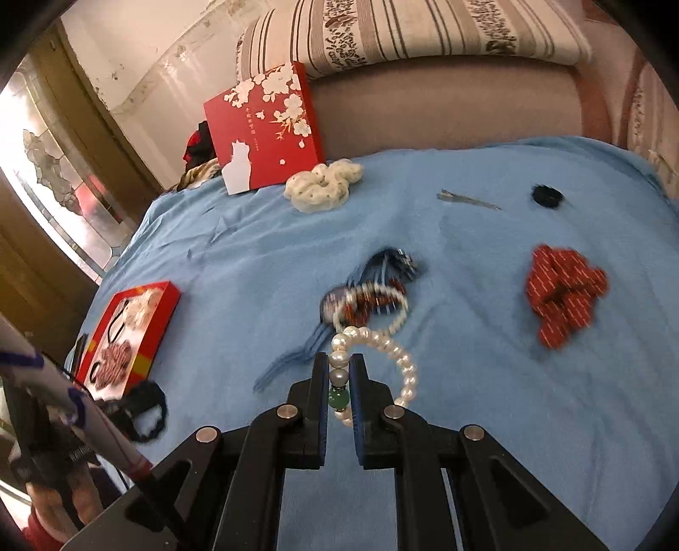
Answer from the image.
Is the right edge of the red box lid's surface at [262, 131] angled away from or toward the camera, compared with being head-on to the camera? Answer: toward
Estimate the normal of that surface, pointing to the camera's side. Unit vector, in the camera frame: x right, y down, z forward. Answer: (-0.31, 0.54, -0.78)
